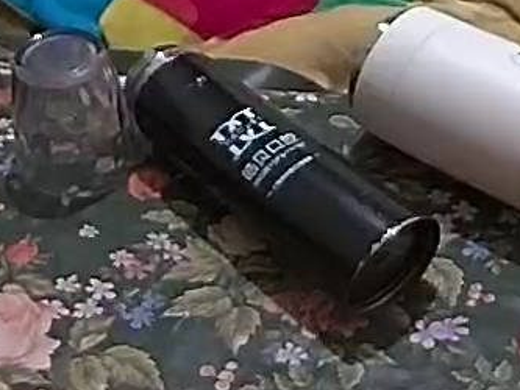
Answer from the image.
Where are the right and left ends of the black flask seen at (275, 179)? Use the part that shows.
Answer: (416, 282) and (138, 69)
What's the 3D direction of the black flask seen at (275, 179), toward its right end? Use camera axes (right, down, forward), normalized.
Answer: [0.63, 0.53, -0.57]
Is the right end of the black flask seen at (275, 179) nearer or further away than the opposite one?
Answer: Nearer
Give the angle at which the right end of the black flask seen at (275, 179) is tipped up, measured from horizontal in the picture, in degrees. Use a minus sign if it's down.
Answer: -38
